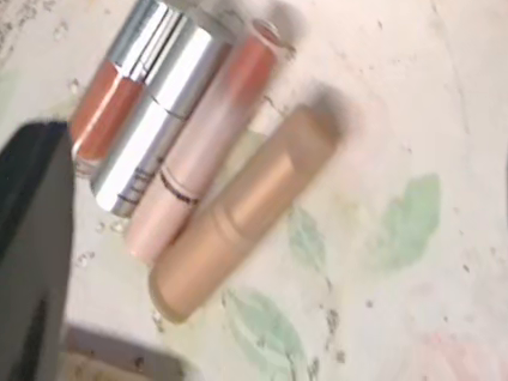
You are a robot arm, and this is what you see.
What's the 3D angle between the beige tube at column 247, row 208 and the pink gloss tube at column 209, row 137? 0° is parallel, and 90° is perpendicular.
12 deg
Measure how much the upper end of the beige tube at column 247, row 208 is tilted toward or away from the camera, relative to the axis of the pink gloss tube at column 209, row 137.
6 deg toward
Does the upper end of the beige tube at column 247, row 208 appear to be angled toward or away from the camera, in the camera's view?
toward
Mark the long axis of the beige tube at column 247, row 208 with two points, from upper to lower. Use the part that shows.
column 328, row 115 and column 158, row 310
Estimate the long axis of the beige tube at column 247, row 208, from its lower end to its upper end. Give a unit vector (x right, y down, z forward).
(0.66, -0.61, -0.43)
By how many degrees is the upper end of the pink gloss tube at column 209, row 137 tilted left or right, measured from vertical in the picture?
31 deg right
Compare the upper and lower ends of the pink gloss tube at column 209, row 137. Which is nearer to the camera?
upper
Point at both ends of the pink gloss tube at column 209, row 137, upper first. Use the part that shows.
column 273, row 30 and column 137, row 257
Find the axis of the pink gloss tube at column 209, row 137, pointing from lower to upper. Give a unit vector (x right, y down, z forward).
(0.56, -0.76, -0.34)
